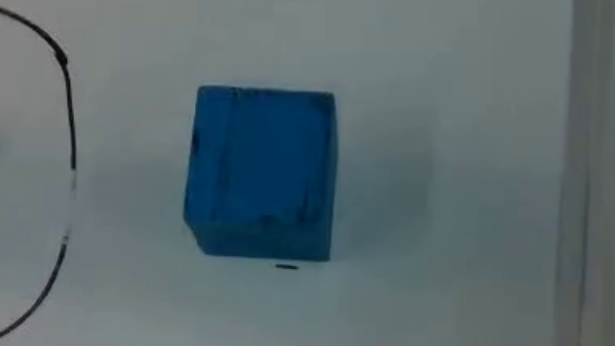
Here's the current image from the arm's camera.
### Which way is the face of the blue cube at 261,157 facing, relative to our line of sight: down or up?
Up.

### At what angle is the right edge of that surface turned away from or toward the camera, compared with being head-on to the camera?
8° toward.

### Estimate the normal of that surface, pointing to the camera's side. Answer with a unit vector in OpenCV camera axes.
[-0.09, -0.34, -0.94]

